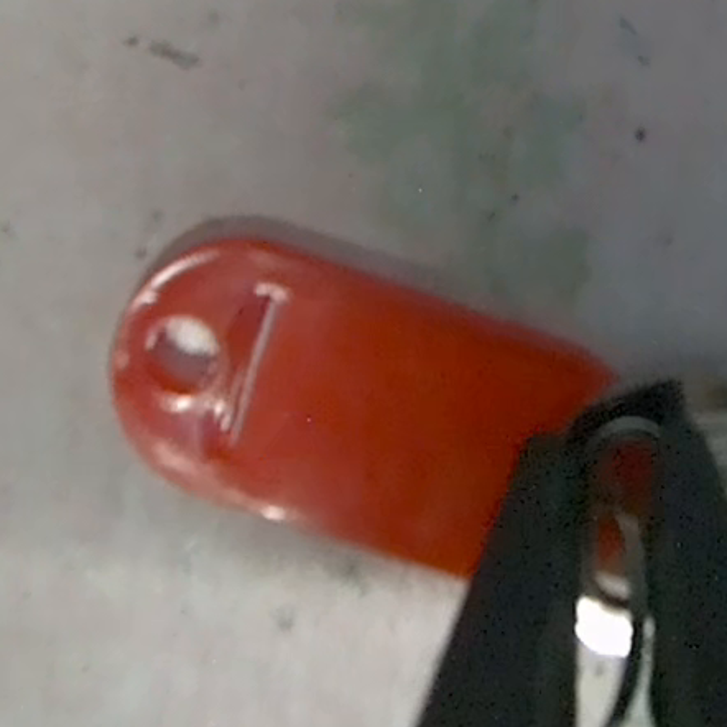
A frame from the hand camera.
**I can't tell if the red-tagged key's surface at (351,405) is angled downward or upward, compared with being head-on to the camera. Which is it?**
down

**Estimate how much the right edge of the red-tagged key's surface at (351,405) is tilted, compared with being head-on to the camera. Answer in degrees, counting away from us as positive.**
-12

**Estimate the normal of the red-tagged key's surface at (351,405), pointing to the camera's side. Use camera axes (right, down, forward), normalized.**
[-0.18, 0.44, -0.88]

